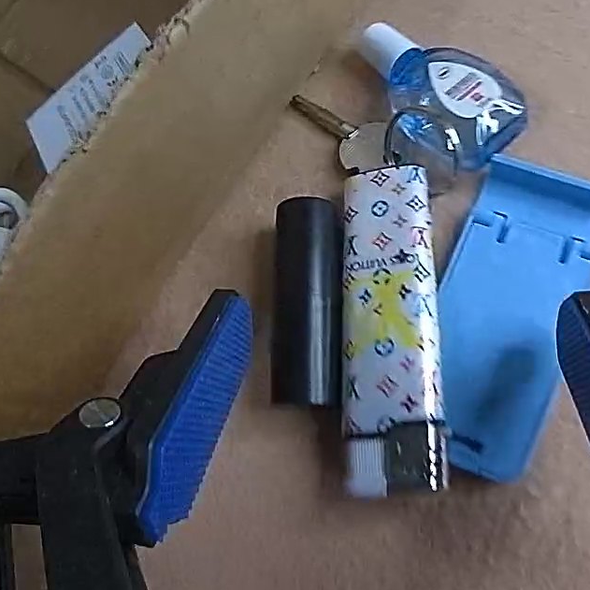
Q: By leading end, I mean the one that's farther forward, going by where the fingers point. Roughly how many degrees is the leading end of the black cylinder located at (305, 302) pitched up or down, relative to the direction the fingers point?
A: 46° up.
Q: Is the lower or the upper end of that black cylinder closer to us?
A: The lower end.
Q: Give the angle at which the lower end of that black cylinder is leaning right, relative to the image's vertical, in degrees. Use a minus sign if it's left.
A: -1
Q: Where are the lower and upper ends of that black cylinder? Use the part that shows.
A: (304, 408) and (307, 195)
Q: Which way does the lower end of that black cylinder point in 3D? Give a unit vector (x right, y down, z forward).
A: (-0.03, 0.96, -0.26)
